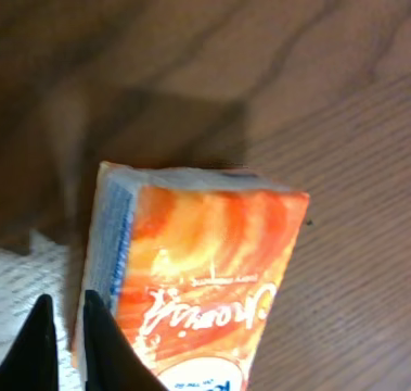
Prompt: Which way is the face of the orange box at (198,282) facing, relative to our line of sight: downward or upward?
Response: Down

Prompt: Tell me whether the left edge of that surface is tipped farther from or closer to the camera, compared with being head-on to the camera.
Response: Closer

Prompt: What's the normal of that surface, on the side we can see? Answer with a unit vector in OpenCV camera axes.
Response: (0.56, 0.31, -0.77)

